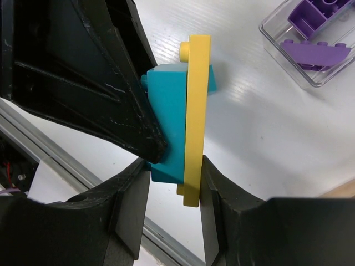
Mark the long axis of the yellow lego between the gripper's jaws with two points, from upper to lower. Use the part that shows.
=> (200, 35) and (189, 206)
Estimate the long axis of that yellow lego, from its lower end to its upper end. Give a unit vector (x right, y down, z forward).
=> [0.04, -0.96, -0.27]
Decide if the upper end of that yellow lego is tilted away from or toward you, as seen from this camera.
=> Toward
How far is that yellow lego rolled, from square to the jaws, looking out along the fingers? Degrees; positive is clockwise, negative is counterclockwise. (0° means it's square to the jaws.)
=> 3
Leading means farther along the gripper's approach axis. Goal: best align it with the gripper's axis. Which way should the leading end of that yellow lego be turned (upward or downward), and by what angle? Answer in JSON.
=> {"turn": "down", "degrees": 56}
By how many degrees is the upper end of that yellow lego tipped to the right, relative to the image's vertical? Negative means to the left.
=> 4
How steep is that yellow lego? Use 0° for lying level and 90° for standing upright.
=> 9°
